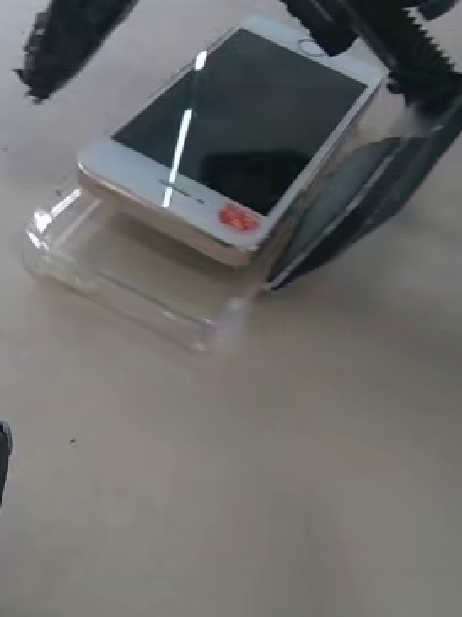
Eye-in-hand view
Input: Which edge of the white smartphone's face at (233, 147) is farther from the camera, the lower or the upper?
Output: upper
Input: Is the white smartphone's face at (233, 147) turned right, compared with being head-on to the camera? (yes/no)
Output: yes
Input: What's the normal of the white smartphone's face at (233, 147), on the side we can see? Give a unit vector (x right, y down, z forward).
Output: [0.20, -0.68, -0.71]
